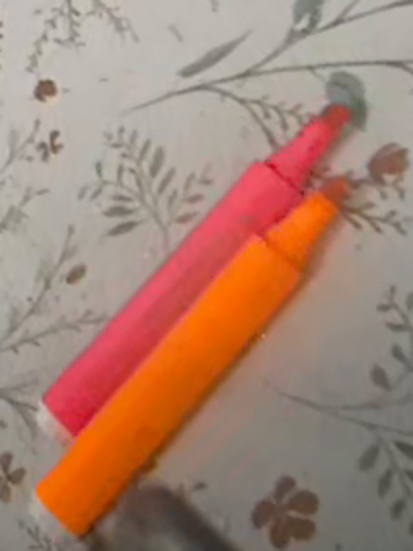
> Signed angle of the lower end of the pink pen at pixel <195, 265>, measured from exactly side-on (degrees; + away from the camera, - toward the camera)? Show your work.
Ends: lower <50, 418>; upper <345, 108>
Axis, upper to lower (right, down, forward): (-0.69, 0.72, 0.02)
Result: 1
